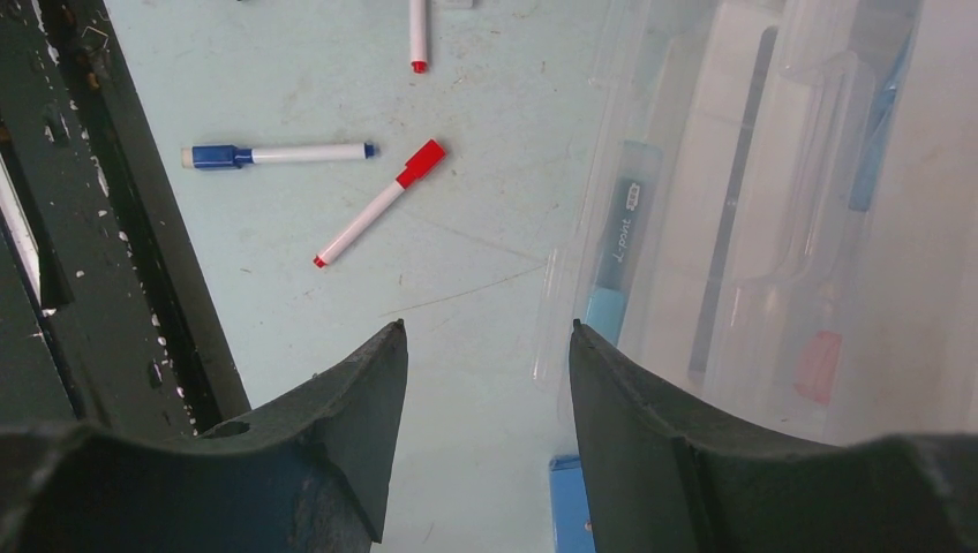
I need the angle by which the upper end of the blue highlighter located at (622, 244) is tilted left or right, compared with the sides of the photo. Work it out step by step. Ends: upper (646, 143); lower (598, 340)
Result: right by 14°
